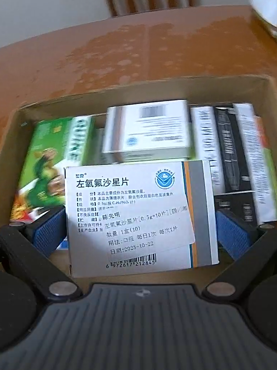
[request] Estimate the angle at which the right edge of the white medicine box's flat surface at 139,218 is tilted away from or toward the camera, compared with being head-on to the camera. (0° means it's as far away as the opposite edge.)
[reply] Away by 8 degrees.
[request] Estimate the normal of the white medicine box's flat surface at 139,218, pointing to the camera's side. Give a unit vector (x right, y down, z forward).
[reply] [0.13, -0.12, -0.98]
